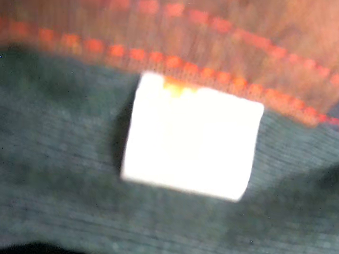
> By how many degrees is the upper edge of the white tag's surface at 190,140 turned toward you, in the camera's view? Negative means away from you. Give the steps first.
Normal (right, down, forward): [0.15, -0.11, -0.98]
Result: -4
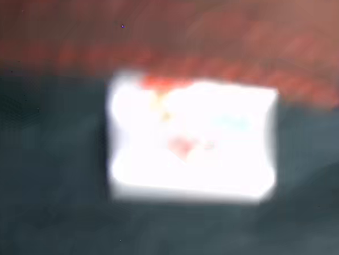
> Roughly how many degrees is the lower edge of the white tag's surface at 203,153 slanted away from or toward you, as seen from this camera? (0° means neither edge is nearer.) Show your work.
Normal (right, down, forward): [-0.04, 0.08, -1.00]
Result: 8 degrees away
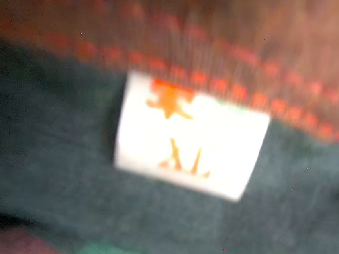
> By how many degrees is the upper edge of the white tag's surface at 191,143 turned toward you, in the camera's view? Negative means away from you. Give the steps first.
Normal (right, down, forward): [-0.15, 0.06, -0.99]
Result: 7
